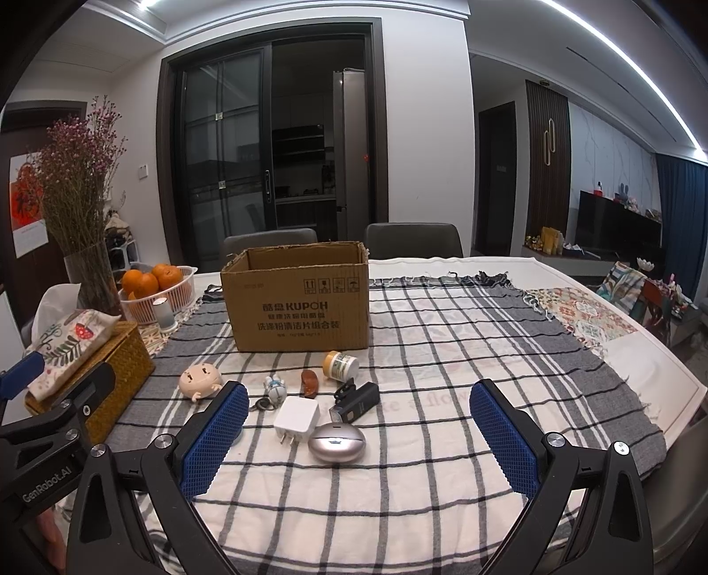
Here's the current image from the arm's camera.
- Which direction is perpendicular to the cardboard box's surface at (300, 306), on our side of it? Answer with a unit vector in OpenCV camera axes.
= x=0.02, y=0.40, z=-0.91
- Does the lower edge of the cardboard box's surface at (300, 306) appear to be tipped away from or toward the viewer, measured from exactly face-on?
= away
